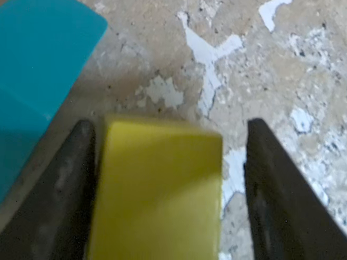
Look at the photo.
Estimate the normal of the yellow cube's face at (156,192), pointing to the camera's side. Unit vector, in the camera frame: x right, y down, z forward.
[0.13, 0.13, -0.98]

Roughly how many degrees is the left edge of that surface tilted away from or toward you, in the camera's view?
5 degrees toward

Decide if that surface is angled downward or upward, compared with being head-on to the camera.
down

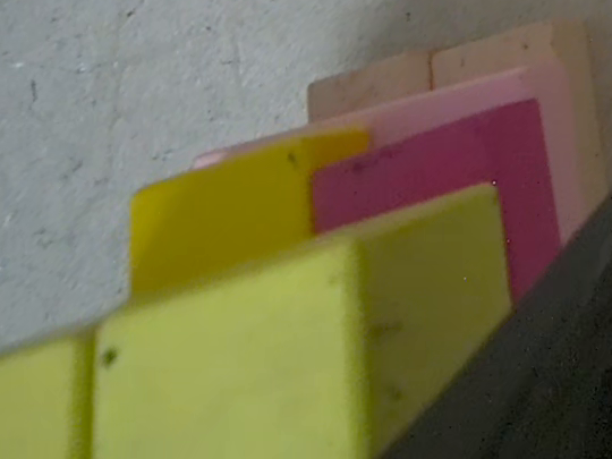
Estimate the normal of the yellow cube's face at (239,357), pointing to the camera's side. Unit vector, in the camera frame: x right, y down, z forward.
[-0.63, 0.11, -0.77]

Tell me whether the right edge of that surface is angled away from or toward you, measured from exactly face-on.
toward

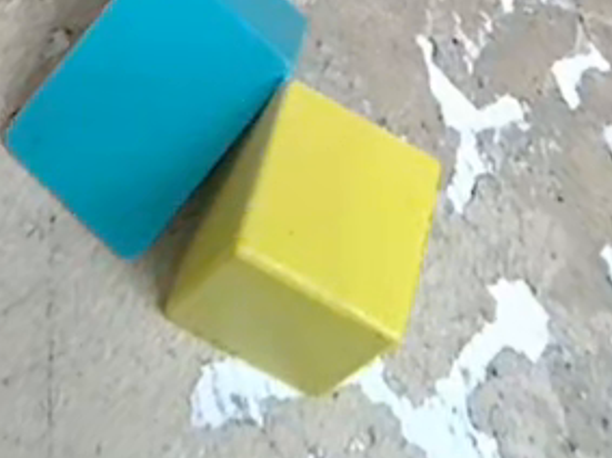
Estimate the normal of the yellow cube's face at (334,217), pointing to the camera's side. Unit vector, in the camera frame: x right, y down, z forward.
[0.41, -0.32, -0.85]

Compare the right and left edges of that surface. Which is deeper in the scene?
right

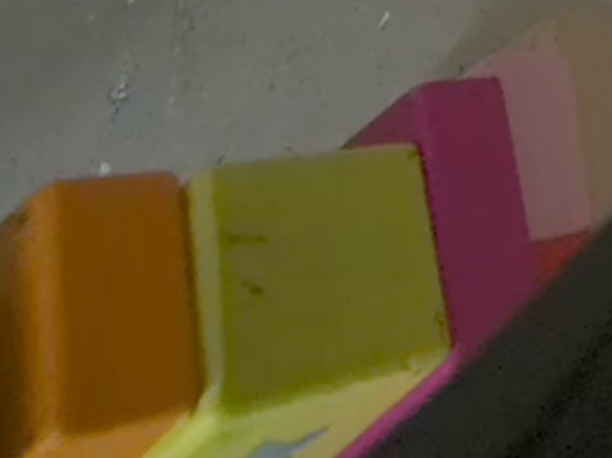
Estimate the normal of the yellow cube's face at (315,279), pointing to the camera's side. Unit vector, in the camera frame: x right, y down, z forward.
[0.51, -0.38, -0.77]

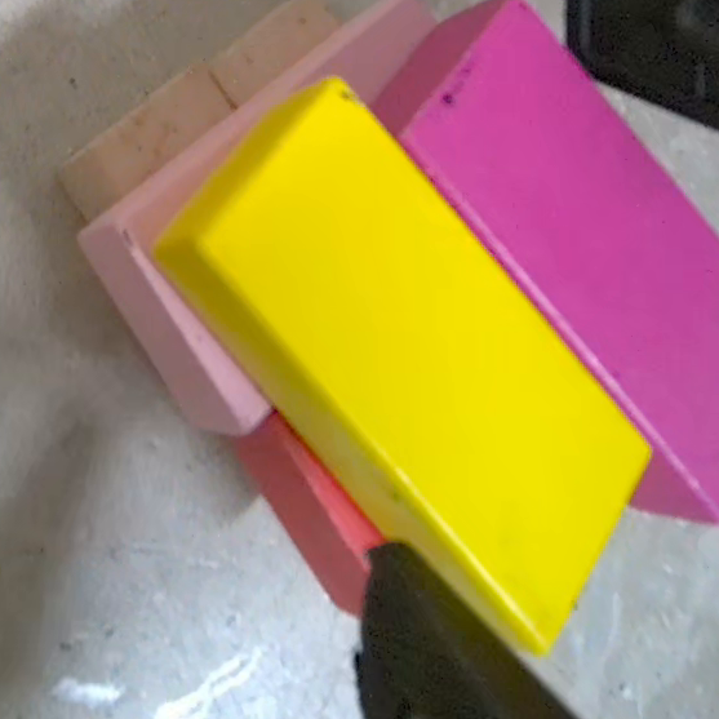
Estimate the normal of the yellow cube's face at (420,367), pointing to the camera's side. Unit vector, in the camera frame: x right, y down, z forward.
[0.57, 0.01, -0.82]

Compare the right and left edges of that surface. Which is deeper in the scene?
right

